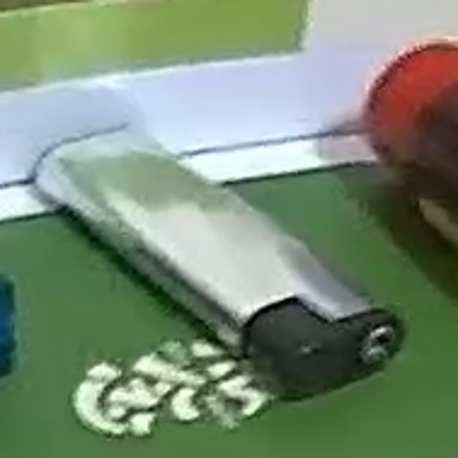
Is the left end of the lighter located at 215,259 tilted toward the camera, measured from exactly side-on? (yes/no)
no
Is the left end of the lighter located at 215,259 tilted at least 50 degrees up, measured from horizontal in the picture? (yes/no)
no
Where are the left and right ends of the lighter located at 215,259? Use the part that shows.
58,138 and 371,383
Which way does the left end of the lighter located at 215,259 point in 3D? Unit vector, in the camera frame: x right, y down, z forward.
x=-0.56, y=-0.44, z=0.70
